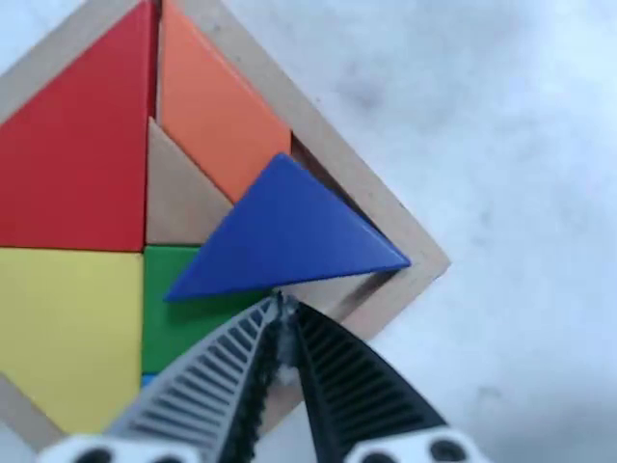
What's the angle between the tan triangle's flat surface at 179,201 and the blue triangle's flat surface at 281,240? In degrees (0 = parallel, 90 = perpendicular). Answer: 6 deg
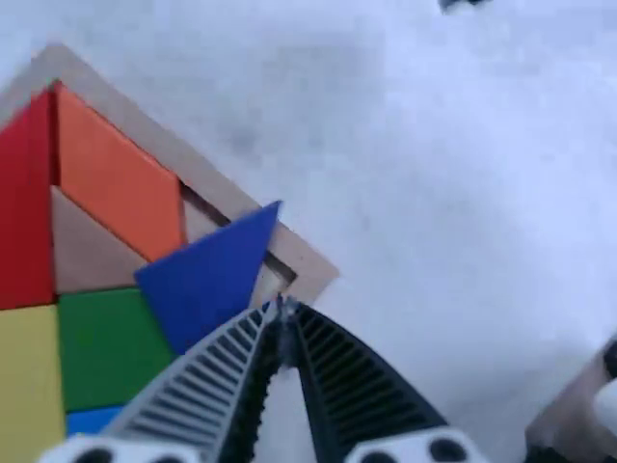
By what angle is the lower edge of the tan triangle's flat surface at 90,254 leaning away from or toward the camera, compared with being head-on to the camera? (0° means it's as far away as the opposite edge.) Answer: 1 deg toward the camera
